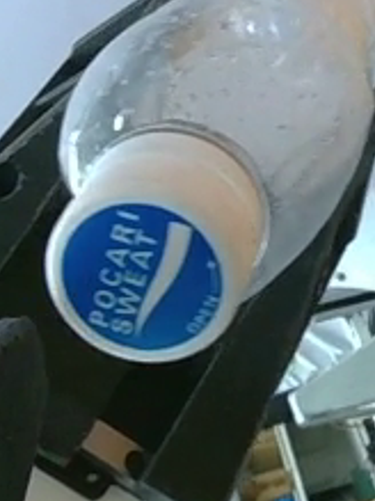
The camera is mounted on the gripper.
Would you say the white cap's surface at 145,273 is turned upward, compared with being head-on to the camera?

nope

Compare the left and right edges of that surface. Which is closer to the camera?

right

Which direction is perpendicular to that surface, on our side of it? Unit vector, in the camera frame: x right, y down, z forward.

[-0.18, 0.40, -0.90]

